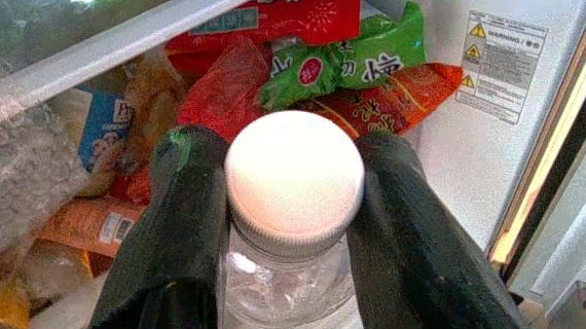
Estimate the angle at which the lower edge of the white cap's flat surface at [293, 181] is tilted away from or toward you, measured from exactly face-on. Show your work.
Normal (right, down, forward): x=0.02, y=-0.44, z=-0.90
Result: Toward by 24 degrees.
